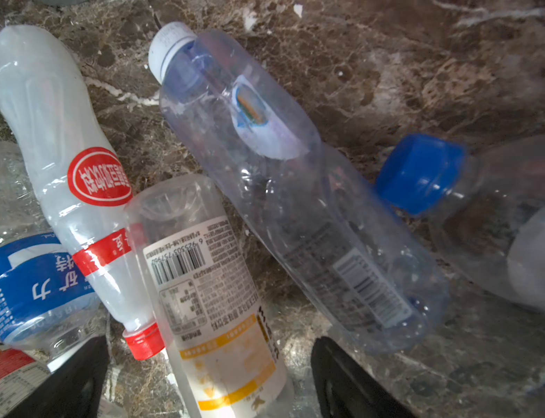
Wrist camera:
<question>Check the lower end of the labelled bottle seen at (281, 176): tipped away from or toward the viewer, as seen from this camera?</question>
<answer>toward</answer>
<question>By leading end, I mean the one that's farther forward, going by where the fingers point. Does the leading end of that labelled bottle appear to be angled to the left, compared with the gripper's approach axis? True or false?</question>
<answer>true</answer>
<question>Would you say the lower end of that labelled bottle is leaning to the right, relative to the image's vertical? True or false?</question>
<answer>true</answer>
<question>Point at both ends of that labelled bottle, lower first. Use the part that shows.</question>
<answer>(418, 342) and (159, 29)</answer>
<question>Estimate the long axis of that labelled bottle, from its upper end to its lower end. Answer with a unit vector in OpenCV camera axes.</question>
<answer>[0.63, 0.77, -0.08]</answer>
